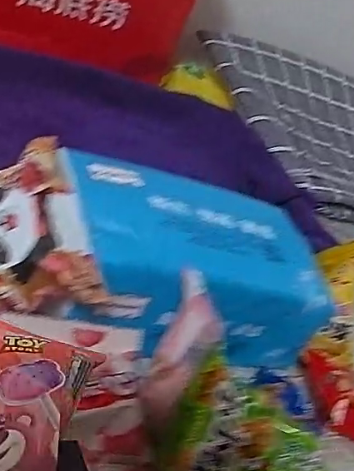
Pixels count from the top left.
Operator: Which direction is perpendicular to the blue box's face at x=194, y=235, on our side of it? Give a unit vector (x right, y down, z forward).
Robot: (0.48, -0.70, -0.54)
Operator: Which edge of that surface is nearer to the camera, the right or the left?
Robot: left
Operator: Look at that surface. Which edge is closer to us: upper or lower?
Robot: lower
